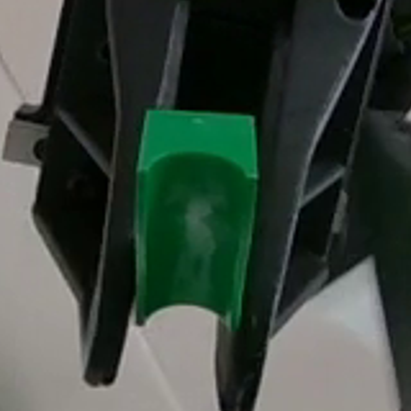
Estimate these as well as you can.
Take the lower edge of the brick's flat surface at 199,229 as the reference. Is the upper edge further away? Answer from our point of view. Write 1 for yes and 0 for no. 0
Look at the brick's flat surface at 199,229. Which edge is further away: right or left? the right edge
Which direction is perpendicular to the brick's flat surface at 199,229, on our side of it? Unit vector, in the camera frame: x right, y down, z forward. [0.17, 0.57, -0.80]
